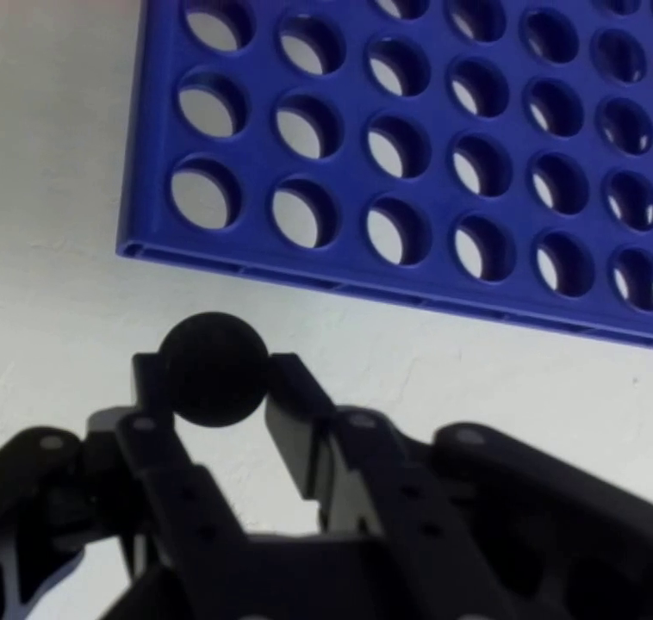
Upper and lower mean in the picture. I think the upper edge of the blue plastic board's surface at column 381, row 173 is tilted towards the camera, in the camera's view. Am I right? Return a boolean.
False
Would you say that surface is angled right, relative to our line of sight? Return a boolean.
True
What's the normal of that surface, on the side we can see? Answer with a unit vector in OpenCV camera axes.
[0.53, -0.21, -0.82]
